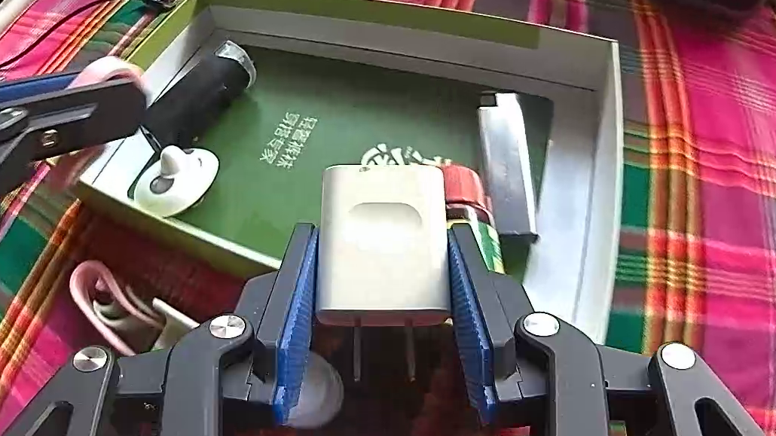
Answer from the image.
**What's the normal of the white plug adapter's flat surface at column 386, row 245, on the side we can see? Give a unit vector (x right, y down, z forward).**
[0.01, -0.34, -0.94]

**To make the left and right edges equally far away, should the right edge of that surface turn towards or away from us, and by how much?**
turn it towards us by 1 deg

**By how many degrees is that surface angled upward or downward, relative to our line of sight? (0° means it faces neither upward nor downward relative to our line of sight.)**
up by 16 deg

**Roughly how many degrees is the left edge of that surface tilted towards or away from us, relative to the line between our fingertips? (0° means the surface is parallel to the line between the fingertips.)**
away by 1 deg

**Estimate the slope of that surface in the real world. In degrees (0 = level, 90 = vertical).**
11 deg

